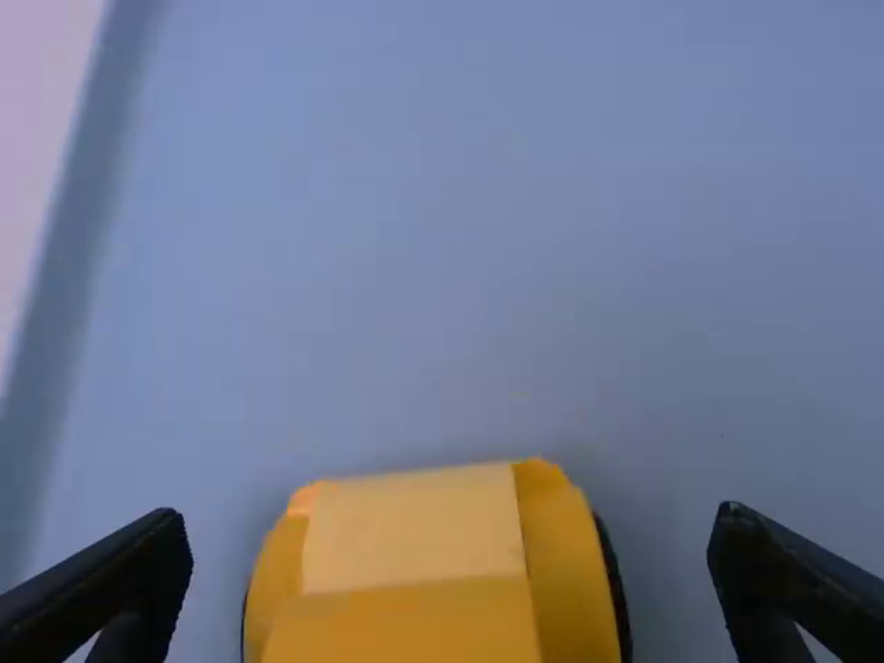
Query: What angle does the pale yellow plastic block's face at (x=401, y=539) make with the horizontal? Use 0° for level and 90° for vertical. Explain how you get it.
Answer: Normal (right, down, forward): x=-0.11, y=-0.77, z=-0.63
Up: x=-0.13, y=-0.27, z=-0.95
Result: 34 deg
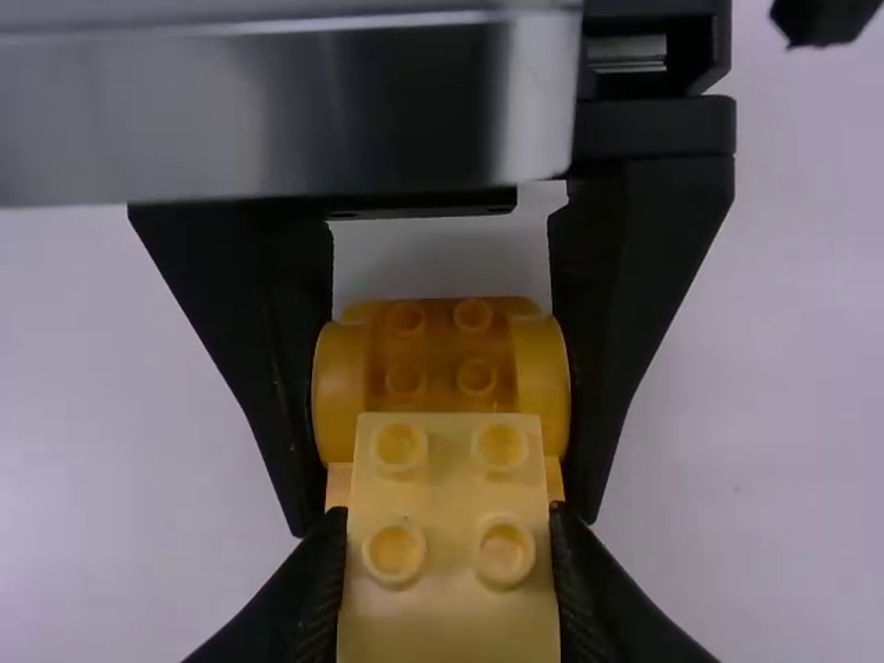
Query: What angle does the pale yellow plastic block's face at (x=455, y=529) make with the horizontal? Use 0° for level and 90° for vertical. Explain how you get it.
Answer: Normal (right, down, forward): x=0.00, y=-0.55, z=-0.84
Up: x=-0.04, y=-0.50, z=-0.86
Result: 4 deg
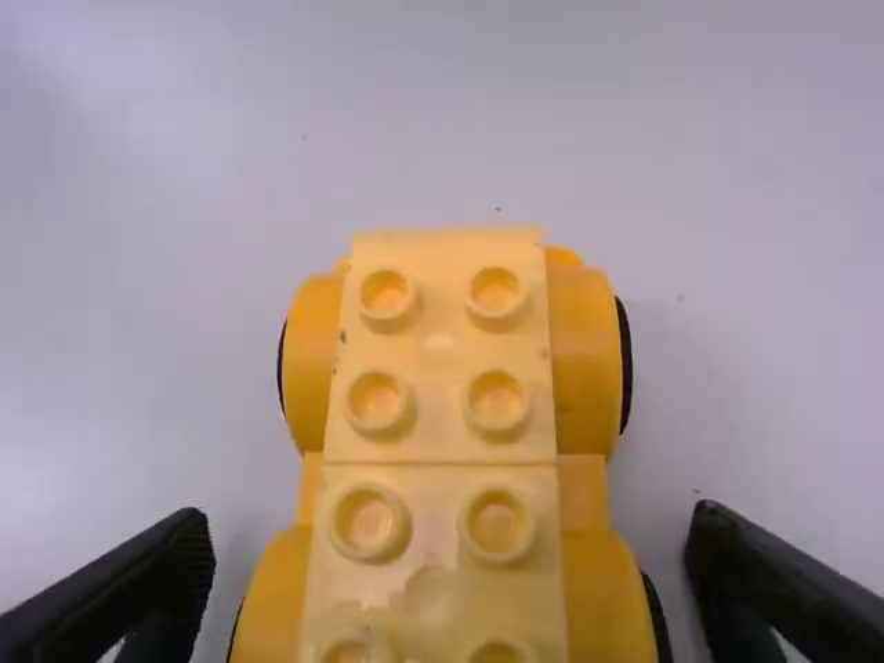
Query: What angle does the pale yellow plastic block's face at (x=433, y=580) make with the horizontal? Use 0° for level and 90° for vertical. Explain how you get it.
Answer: Normal (right, down, forward): x=-0.09, y=-0.45, z=-0.89
Up: x=-0.12, y=-0.42, z=-0.90
Result: 2 deg
